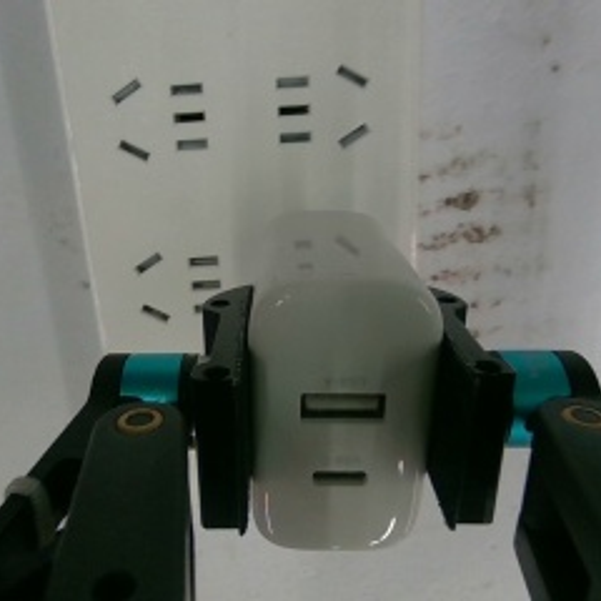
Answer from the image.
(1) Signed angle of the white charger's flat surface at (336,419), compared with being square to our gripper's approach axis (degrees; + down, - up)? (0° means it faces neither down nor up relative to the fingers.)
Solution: -1
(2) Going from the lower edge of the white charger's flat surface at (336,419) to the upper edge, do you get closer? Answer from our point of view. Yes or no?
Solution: Yes.
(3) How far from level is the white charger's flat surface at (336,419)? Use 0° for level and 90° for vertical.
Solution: 1 degree.
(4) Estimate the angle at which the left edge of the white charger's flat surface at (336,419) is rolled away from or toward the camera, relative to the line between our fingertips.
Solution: 0 degrees.
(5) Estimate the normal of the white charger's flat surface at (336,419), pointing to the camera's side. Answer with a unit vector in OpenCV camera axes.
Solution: [0.06, 0.30, -0.95]
